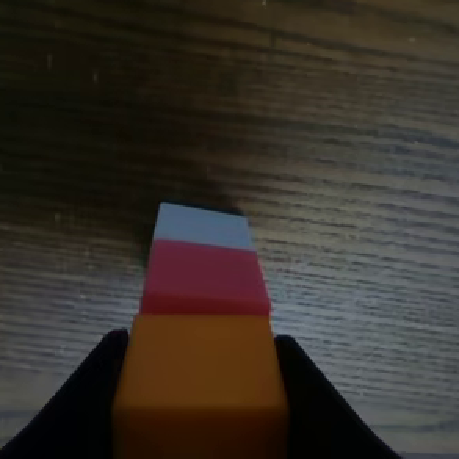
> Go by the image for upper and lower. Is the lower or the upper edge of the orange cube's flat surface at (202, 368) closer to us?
lower
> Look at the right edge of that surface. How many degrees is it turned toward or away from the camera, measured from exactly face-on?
away by 5 deg
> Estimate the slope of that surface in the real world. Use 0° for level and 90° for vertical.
85 deg
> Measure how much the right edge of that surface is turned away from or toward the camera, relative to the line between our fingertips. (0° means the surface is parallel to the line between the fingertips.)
away by 3 deg
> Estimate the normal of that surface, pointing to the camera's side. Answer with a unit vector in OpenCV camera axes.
x=0.07, y=-0.91, z=-0.41
